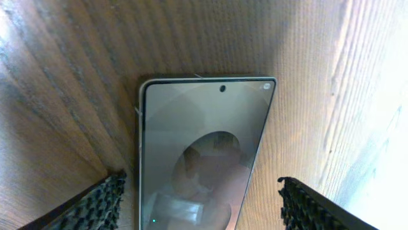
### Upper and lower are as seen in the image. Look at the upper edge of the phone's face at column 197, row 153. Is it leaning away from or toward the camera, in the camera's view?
Toward the camera.

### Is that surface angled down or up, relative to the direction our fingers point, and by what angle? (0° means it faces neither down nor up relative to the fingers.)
2° down.

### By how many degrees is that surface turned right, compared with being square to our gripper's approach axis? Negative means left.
34

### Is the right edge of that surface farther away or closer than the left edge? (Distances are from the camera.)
Farther away.

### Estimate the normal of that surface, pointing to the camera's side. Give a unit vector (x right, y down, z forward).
x=0.55, y=0.40, z=-0.73

